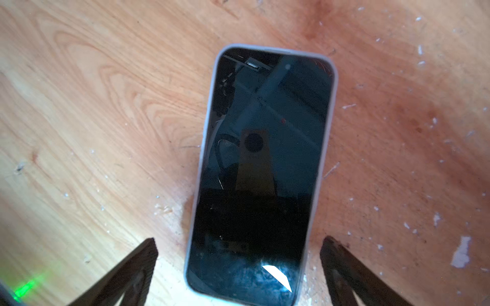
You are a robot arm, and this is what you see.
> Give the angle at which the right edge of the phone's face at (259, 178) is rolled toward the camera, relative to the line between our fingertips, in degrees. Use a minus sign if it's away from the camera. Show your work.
Normal (right, down, forward): (-0.05, 0.05, -1.00)
Line between the fingertips: (1.00, 0.00, 0.04)
Result: 5
